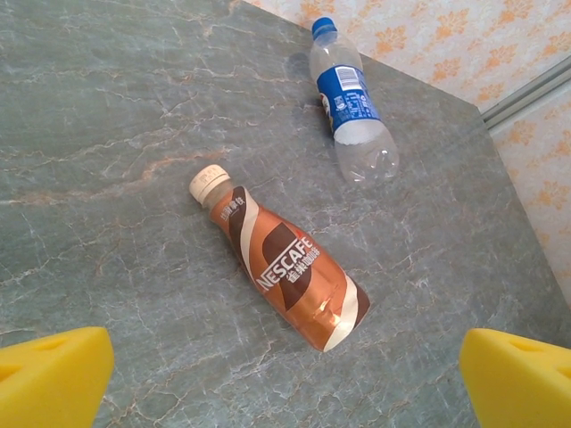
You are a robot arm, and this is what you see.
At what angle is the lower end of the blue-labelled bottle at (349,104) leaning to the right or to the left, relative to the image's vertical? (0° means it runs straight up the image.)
19° right
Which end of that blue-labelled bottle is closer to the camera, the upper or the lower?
lower
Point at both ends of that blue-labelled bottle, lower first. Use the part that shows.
(376,182) and (319,18)
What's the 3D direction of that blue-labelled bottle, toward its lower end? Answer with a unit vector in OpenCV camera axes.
(0.21, 0.91, -0.36)
